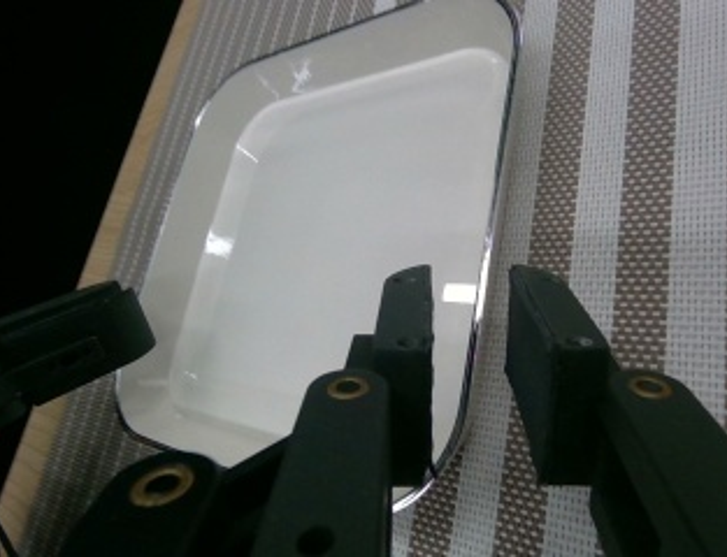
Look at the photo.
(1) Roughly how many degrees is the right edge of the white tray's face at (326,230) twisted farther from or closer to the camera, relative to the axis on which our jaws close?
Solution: closer by 33°
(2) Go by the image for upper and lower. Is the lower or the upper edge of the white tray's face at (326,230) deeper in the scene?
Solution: upper
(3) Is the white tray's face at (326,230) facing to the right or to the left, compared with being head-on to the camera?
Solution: left
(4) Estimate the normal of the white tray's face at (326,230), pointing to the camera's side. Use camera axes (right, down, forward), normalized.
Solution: (-0.64, -0.29, -0.72)
